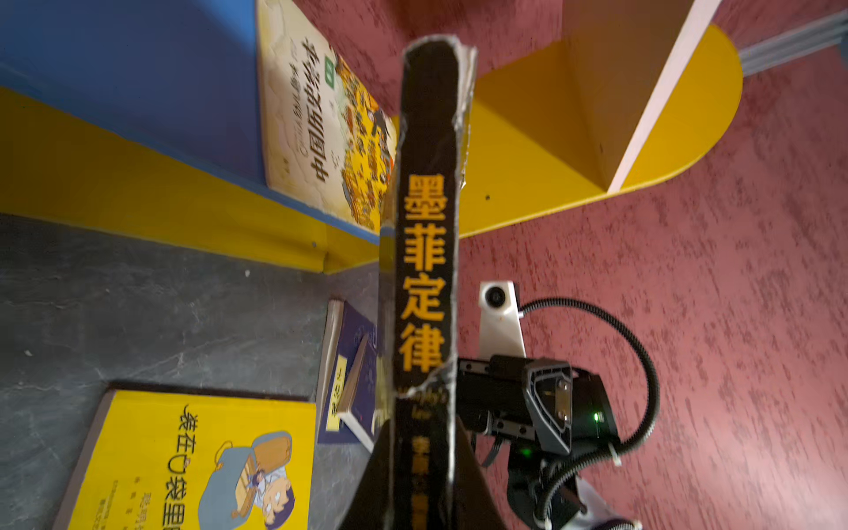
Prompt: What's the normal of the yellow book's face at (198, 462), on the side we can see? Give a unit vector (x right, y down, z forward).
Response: [0.91, -0.25, -0.32]

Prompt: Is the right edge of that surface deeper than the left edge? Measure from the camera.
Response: Yes.

